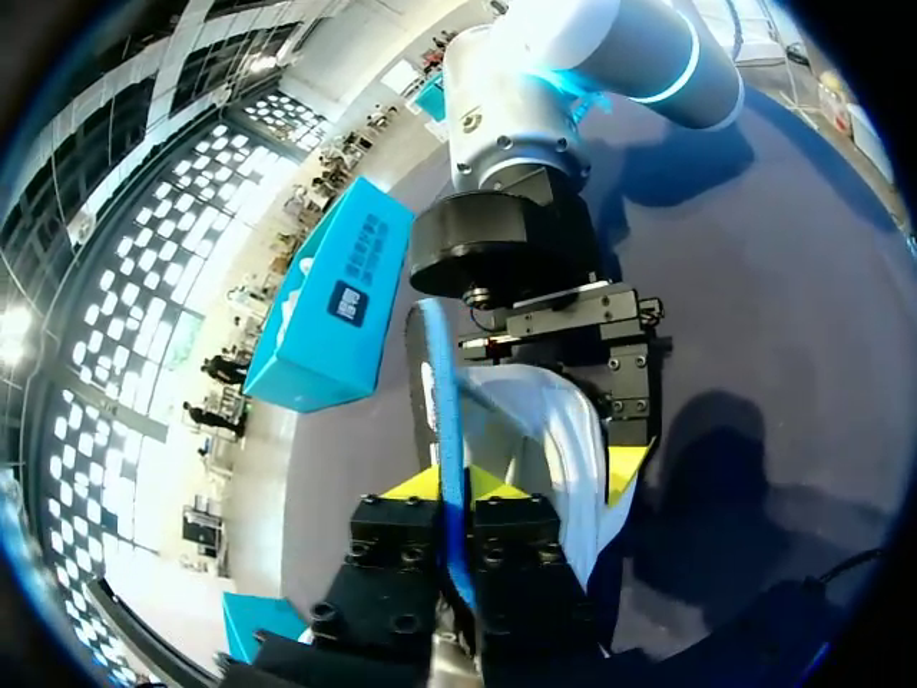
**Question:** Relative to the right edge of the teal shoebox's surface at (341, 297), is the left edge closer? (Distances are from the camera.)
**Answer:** yep

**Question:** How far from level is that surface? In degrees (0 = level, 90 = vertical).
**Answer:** 89 degrees

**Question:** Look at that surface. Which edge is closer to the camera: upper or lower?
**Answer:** the lower edge

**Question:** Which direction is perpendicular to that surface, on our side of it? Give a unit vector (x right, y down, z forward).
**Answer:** x=0.72, y=-0.28, z=-0.63

